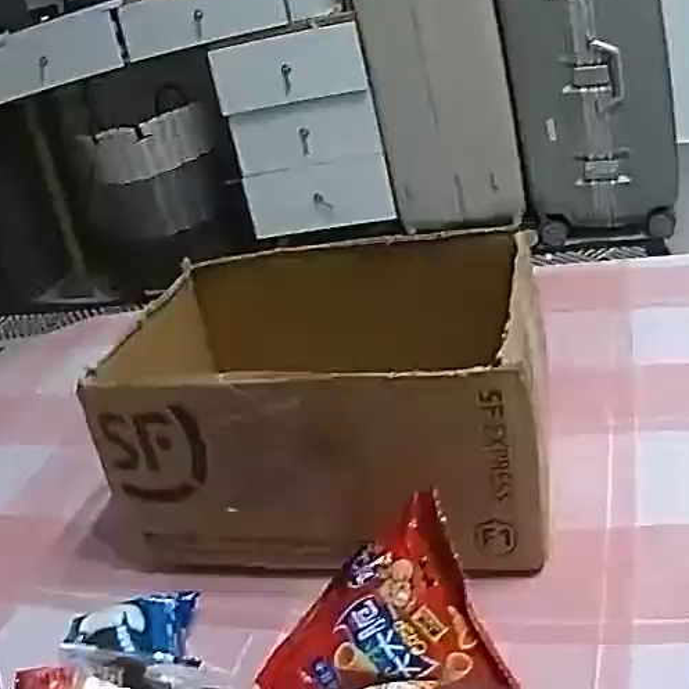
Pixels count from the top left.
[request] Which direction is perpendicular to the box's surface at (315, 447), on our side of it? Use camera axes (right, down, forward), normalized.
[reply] x=-0.25, y=0.47, z=-0.84
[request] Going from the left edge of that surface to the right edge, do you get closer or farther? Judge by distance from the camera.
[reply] Closer.
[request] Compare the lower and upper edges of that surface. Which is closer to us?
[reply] The upper edge.
